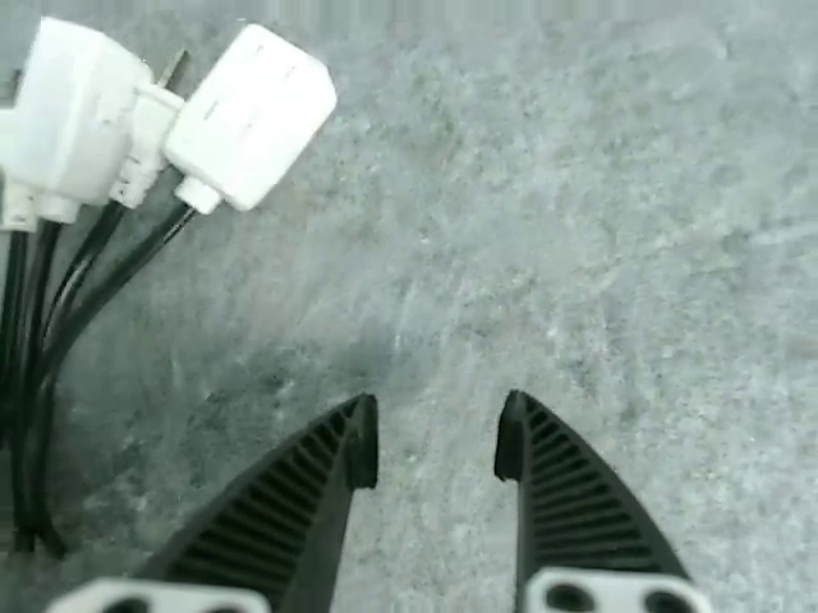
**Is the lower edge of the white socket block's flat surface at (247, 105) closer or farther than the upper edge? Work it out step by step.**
Normal (right, down, forward): [-0.02, -0.08, -1.00]
Result: Closer.

